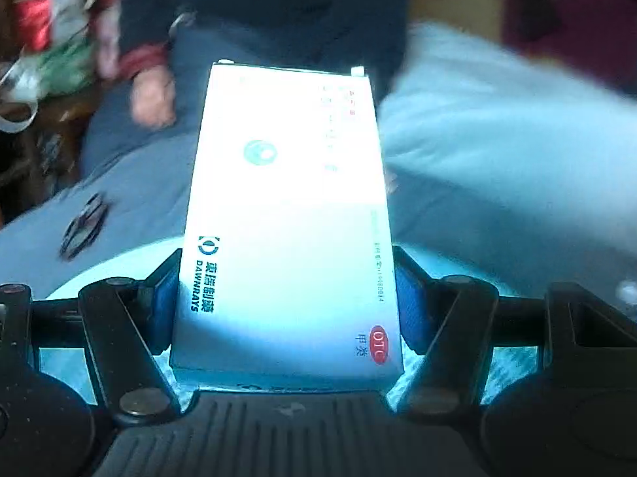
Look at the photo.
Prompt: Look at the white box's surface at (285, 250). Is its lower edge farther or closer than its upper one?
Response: Closer

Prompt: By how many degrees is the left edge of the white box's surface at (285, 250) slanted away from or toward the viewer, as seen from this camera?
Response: 4° toward

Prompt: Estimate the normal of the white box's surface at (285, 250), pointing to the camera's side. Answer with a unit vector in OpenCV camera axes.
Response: (0.12, -0.43, -0.90)

